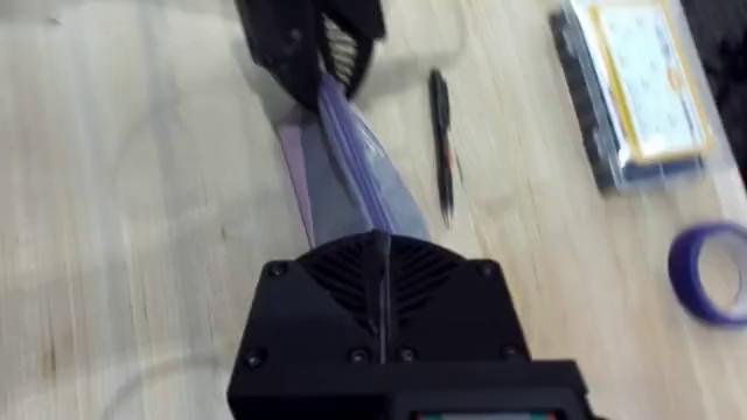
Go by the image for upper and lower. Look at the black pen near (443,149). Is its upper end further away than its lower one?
yep

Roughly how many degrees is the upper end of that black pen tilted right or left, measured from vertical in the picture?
left by 4 degrees

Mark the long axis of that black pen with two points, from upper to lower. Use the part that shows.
(437,69) and (448,225)

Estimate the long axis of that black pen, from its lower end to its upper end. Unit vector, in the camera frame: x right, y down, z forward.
[-0.03, -0.99, 0.17]

